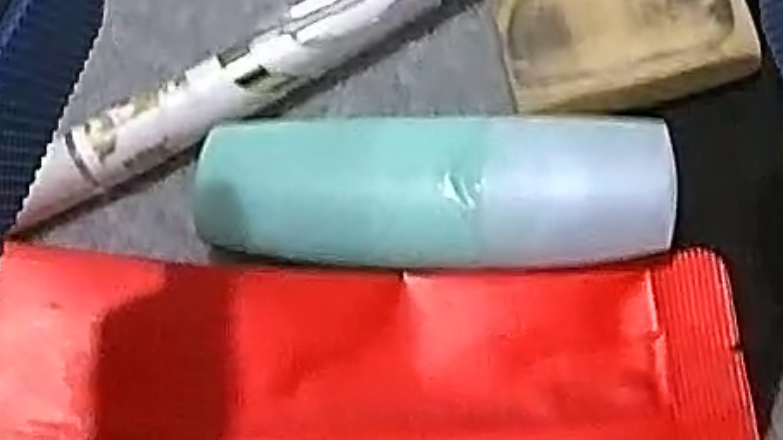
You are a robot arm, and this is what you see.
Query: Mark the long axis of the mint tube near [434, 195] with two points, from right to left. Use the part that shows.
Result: [675, 186] and [193, 186]
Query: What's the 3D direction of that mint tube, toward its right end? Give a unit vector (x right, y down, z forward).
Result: x=0.98, y=0.01, z=-0.21
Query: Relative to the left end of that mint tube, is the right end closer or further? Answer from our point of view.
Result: Closer.
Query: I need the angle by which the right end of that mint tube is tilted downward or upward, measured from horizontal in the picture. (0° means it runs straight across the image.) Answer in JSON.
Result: {"direction": "none", "degrees": 0}
